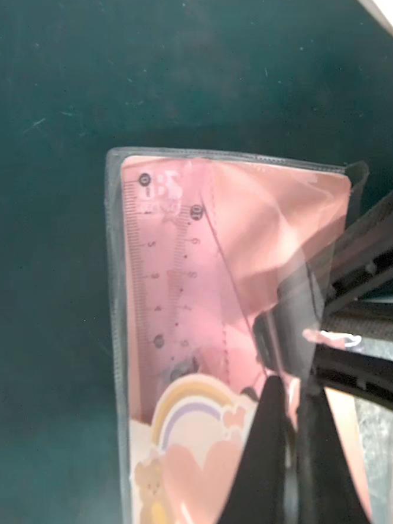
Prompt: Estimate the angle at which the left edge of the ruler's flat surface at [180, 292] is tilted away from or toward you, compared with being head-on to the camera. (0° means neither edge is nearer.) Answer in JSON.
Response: {"direction": "away", "degrees": 32}

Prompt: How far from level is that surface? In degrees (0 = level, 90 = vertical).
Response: 29°

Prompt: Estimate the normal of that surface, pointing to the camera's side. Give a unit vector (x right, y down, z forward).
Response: (-0.50, 0.03, -0.86)

